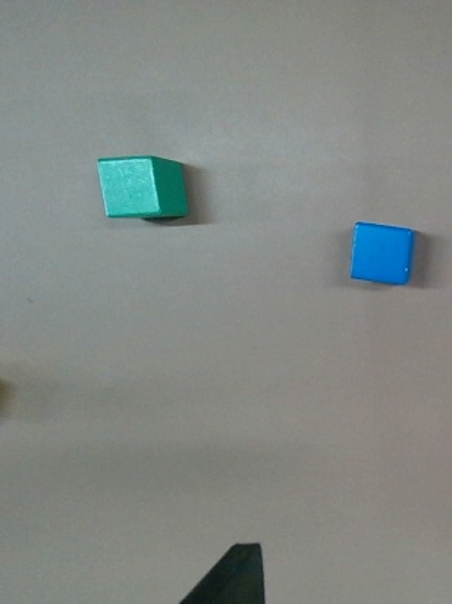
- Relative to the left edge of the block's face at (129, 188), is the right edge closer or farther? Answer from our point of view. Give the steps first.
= Normal (right, down, forward): (-0.41, 0.10, -0.90)
Result: closer
